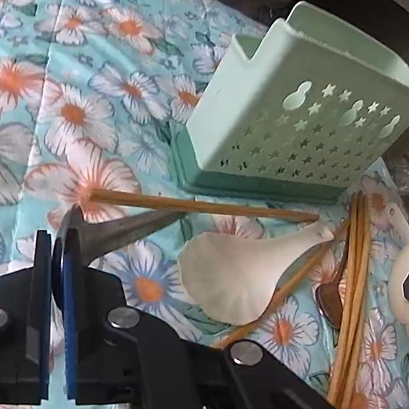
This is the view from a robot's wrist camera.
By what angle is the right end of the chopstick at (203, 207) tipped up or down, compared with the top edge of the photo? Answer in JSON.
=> {"direction": "down", "degrees": 6}
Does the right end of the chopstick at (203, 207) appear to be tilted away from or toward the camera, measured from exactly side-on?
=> Away.
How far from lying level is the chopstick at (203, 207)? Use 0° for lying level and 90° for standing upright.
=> 2 degrees.
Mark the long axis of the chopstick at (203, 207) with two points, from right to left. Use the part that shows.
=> (318, 217) and (87, 194)
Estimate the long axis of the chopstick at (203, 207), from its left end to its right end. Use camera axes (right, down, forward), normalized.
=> x=0.81, y=0.09, z=0.58
